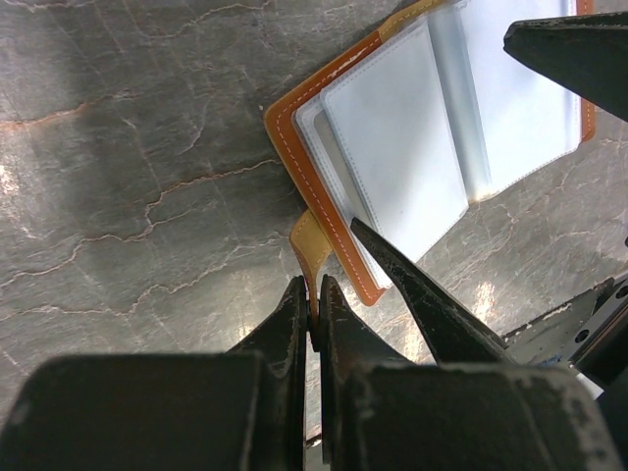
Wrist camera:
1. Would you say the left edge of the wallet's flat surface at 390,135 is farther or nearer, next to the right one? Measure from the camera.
Nearer.
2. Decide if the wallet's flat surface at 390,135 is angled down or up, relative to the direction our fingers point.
Up.
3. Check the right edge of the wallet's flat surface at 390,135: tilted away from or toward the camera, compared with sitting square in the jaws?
Away.
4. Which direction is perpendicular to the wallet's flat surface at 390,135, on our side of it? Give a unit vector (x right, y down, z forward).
[0.53, 0.28, -0.80]
